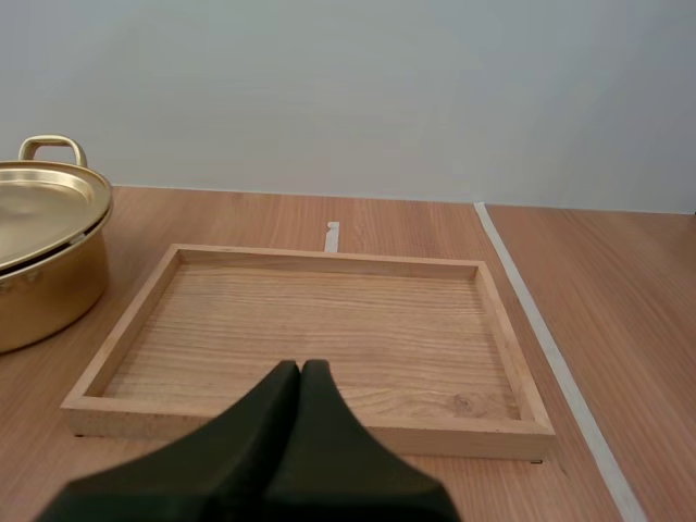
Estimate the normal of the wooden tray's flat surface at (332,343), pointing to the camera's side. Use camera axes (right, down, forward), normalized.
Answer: (0.04, -0.81, -0.58)
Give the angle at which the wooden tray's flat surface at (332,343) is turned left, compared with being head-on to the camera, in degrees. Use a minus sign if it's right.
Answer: -2
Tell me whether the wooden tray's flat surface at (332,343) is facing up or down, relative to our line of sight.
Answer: Up.
